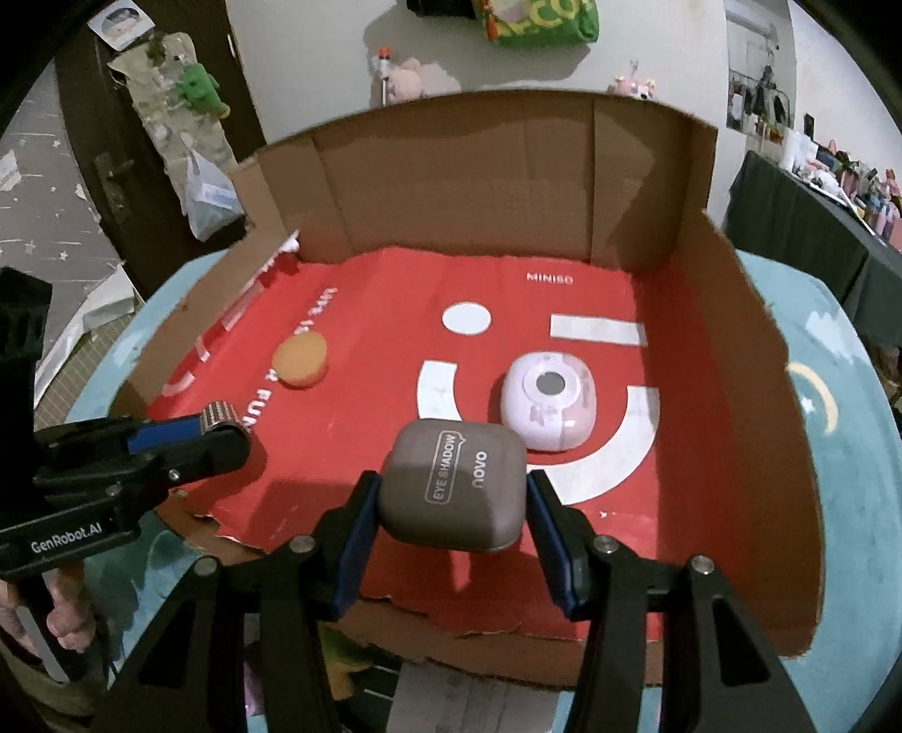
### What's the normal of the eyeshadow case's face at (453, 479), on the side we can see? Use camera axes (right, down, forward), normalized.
(-0.05, -0.72, -0.69)

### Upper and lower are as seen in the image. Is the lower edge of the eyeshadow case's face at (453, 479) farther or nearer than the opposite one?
Nearer.

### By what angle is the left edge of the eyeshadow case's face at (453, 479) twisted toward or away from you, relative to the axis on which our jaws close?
3° away from me.

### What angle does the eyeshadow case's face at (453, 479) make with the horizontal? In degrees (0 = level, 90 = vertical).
7°.

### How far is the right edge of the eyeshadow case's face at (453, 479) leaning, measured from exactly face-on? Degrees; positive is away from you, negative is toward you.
-3

